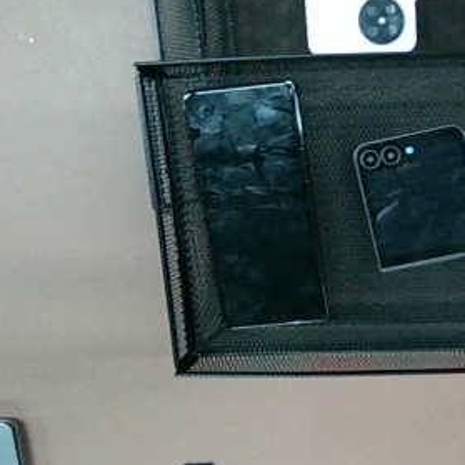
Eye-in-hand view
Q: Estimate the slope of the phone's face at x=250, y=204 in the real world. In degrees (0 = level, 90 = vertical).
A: 8 degrees.
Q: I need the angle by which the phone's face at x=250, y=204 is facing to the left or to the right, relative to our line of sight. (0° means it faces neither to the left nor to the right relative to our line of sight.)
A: 19 degrees left.
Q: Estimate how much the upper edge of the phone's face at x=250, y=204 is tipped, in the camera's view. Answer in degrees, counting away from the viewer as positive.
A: -17
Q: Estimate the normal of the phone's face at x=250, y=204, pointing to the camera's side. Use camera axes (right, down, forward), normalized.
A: [-0.33, 0.32, -0.89]
